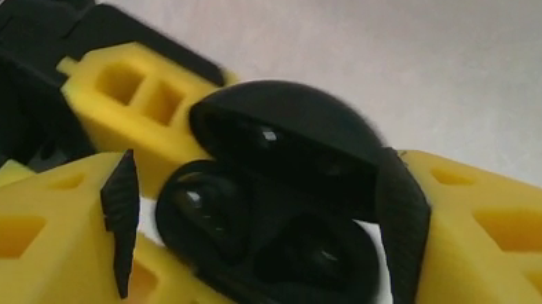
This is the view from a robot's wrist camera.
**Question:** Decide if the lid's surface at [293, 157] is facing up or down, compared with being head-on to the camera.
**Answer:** Down.

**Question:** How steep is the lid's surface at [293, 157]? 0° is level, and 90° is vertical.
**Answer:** 50°.

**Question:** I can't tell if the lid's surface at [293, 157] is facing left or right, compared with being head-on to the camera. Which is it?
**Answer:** Left.

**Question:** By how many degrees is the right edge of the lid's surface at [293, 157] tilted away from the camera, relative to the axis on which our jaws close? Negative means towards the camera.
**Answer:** -26

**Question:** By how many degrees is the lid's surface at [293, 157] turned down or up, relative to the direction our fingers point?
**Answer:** Up by 1°.

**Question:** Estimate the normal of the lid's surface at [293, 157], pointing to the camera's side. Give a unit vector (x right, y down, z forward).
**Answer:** x=-0.42, y=0.62, z=-0.66

